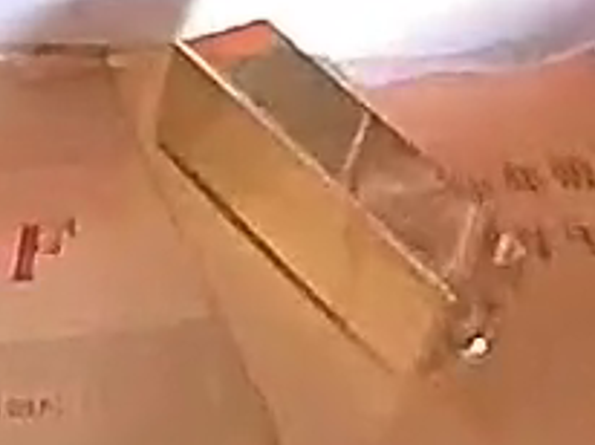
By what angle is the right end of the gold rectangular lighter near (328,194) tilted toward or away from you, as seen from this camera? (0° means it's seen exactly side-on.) 28° toward
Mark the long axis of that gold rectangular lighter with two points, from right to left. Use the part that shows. (485,346) and (169,45)
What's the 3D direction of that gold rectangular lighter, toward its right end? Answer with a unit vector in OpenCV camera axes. x=0.64, y=0.62, z=-0.46
